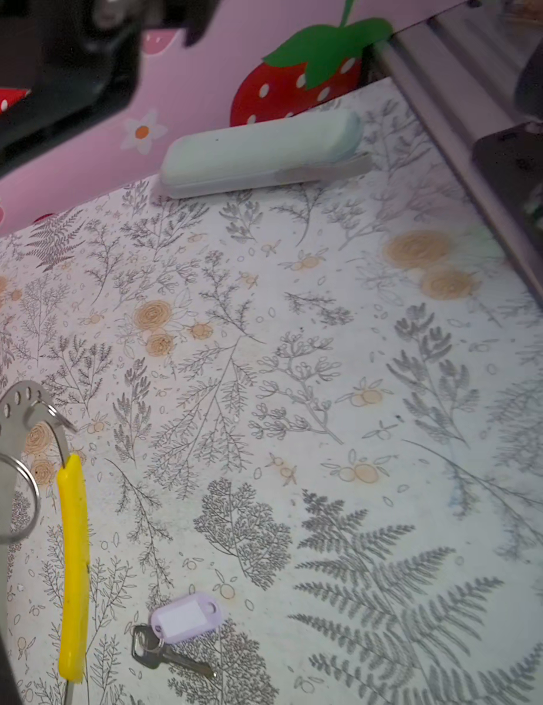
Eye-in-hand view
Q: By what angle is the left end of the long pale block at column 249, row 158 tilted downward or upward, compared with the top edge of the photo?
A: 9 degrees downward
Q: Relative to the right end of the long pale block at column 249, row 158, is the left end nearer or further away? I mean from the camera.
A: further away
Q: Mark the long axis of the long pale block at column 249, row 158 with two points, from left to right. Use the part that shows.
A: column 152, row 173 and column 374, row 139
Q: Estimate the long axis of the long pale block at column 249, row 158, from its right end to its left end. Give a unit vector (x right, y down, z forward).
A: x=-0.97, y=-0.17, z=0.14
